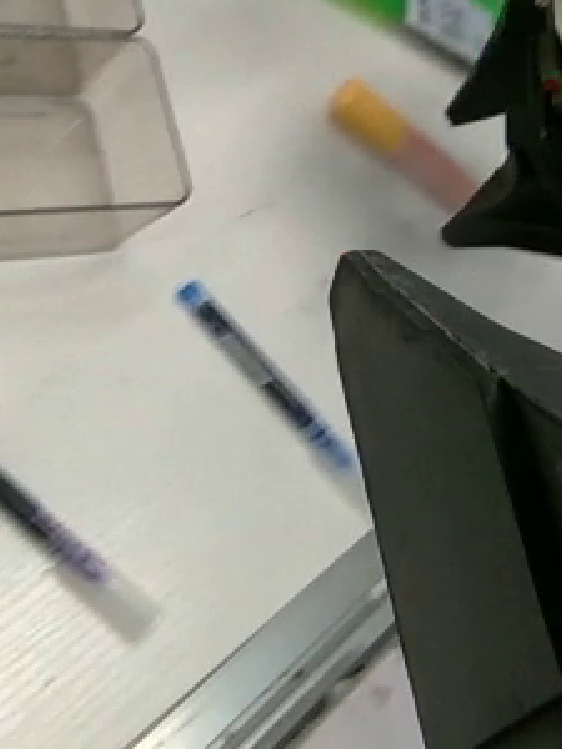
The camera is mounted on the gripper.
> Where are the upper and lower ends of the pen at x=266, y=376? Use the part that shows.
x=183, y=285 and x=353, y=472
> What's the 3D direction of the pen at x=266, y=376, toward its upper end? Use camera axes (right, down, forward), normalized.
x=-0.65, y=-0.71, z=-0.28
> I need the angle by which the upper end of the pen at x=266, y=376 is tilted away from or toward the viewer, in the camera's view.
16° toward
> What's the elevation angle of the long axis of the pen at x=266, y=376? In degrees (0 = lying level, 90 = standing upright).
1°
